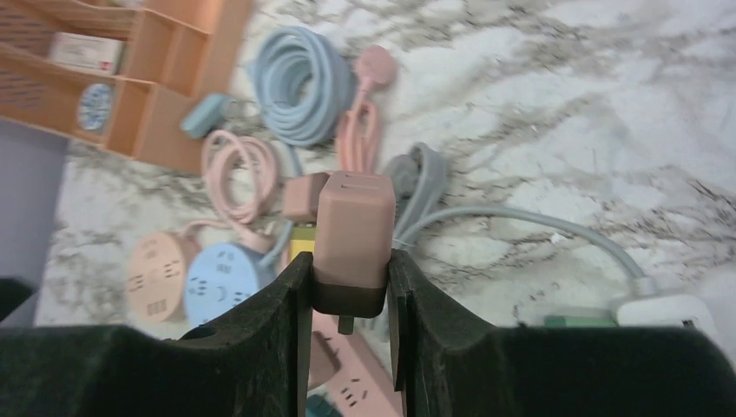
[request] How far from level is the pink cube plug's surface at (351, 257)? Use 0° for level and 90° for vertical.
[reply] 35 deg
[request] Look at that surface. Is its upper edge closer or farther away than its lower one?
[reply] closer
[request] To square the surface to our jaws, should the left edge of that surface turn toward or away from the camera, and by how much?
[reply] turn it 1 deg away from the camera
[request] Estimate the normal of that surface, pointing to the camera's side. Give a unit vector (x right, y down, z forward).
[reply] (0.03, 0.25, -0.97)
